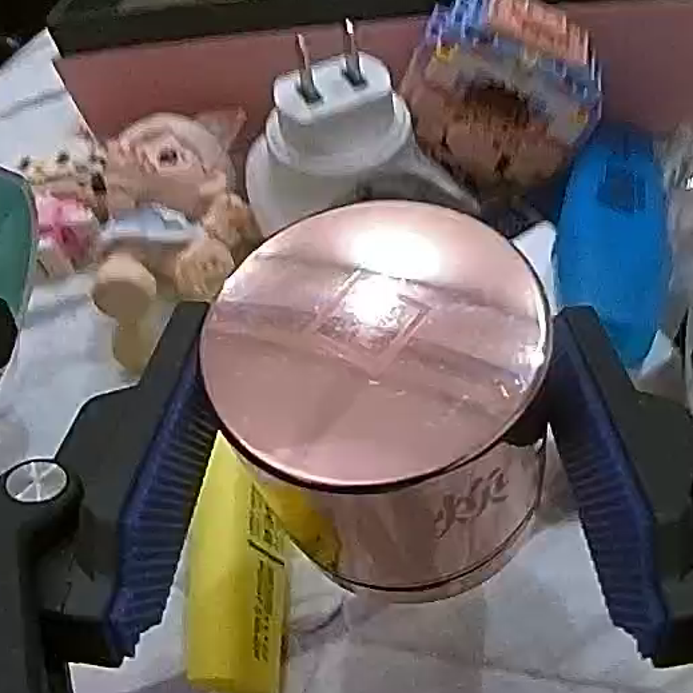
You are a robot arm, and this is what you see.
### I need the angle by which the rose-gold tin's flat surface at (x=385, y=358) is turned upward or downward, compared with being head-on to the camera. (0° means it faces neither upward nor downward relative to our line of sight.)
Up by 33°.

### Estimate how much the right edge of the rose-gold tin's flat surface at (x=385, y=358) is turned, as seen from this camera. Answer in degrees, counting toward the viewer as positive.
7

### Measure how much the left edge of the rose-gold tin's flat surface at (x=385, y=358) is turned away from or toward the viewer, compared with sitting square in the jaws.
Away by 7°.

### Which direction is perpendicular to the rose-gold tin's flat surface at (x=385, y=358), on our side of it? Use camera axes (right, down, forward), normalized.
[-0.14, -0.56, -0.82]

